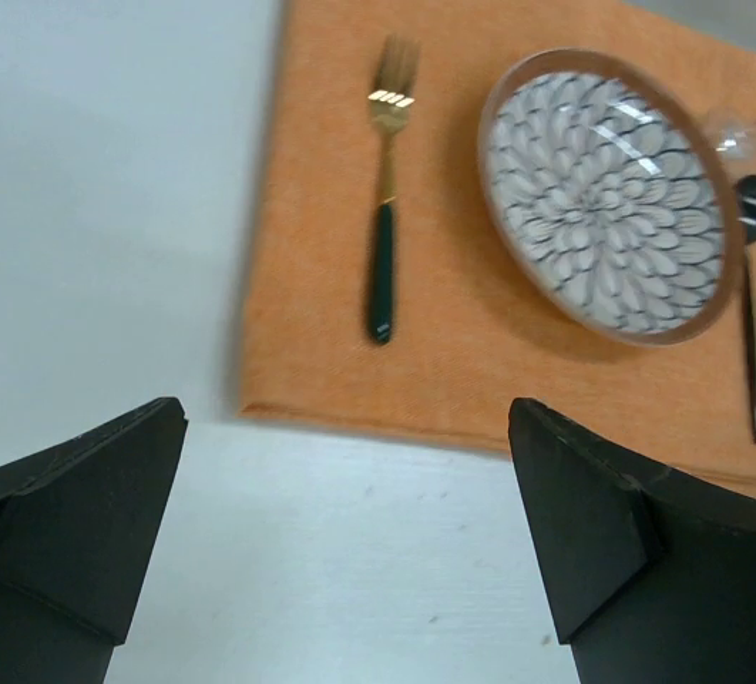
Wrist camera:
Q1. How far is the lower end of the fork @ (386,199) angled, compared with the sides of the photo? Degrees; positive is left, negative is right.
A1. 3

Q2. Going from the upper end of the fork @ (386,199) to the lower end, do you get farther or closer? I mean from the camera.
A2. Closer

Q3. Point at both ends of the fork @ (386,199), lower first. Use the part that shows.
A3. (379,344) and (394,36)

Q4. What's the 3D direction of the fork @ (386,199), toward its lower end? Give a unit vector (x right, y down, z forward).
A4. x=-0.05, y=0.95, z=-0.32

